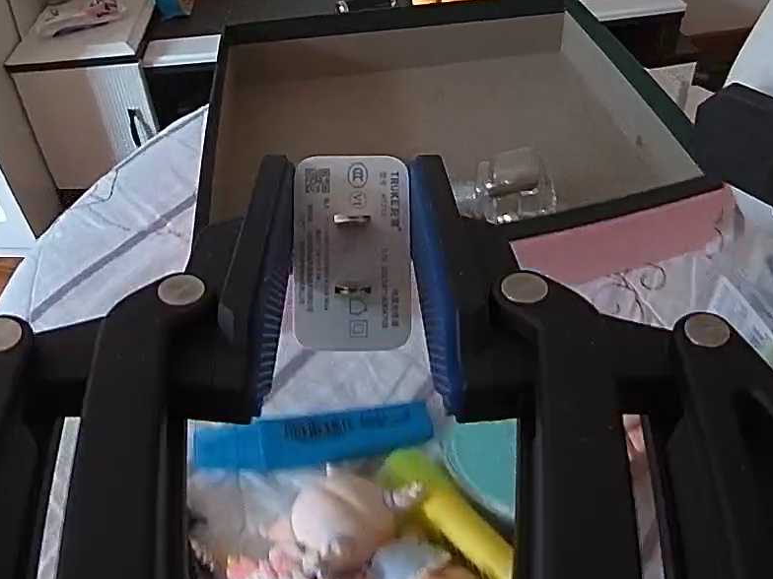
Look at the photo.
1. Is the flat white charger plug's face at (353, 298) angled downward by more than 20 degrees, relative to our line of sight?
Yes
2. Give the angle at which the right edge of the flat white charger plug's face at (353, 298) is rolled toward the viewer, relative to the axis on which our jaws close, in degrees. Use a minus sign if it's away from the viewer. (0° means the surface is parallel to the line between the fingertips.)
5
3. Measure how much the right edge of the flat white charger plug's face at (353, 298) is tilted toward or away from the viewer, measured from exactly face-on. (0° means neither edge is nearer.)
Toward by 4 degrees
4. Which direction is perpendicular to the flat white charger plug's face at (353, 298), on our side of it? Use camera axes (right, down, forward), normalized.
(-0.02, 0.47, -0.88)
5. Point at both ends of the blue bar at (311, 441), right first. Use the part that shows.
(434, 418) and (187, 453)
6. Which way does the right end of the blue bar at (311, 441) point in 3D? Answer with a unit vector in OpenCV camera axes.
(0.97, -0.17, 0.18)
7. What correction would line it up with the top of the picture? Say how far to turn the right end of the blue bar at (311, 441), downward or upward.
Turn it down by 8 degrees
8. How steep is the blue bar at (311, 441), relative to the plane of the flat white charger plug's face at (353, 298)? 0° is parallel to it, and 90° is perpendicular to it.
15 degrees
